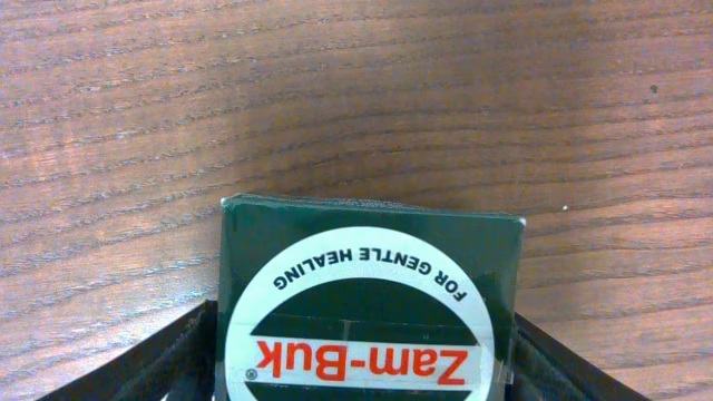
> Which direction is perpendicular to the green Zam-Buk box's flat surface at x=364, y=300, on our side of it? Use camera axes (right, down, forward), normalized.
[0.05, 0.02, -1.00]
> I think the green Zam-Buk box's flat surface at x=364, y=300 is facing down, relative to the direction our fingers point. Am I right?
no
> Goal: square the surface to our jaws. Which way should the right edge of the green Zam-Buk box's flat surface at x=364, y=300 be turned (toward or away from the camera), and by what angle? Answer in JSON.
{"turn": "toward", "degrees": 3}
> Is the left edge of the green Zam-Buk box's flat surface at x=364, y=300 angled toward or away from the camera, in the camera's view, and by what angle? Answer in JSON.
{"direction": "toward", "degrees": 4}
